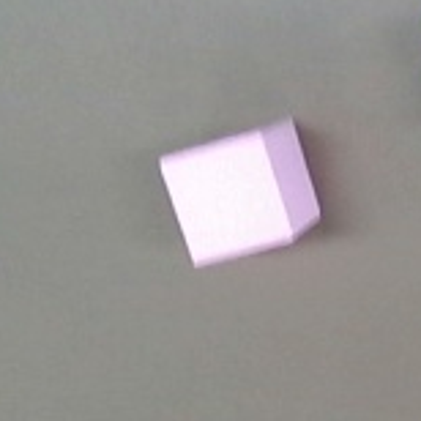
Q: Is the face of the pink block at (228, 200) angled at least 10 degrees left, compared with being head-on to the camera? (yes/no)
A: yes
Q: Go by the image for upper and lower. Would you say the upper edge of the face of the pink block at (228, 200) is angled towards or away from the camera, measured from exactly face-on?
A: towards the camera
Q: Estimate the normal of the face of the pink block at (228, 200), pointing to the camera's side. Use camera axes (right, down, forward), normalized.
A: [-0.35, 0.19, -0.92]
